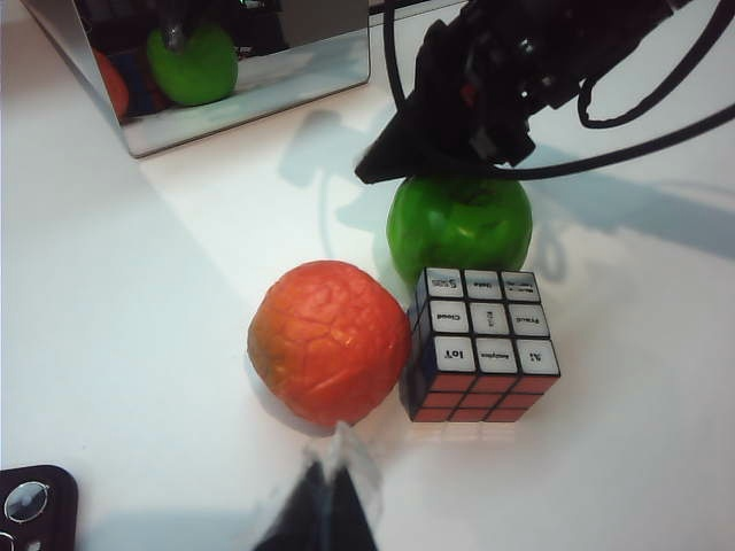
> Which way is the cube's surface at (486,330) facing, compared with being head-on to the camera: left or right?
Right.
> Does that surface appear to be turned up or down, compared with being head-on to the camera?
Up.
